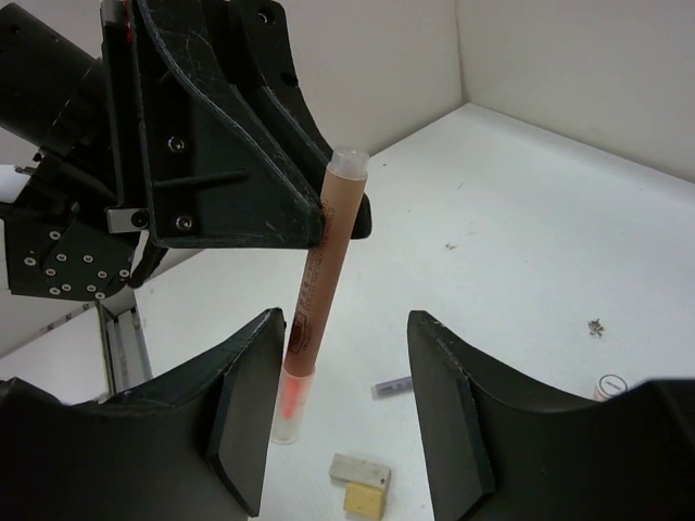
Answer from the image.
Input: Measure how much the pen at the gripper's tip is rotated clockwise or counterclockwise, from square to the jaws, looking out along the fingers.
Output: 15 degrees clockwise.
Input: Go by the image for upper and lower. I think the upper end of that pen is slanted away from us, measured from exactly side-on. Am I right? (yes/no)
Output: No.
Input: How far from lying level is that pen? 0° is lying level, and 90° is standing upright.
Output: 59 degrees.
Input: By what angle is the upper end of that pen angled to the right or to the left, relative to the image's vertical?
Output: 14 degrees to the right.
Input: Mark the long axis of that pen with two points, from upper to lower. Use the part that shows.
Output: (353, 149) and (279, 442)
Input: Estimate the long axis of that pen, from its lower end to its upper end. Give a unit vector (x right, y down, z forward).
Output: (0.24, -0.84, -0.48)
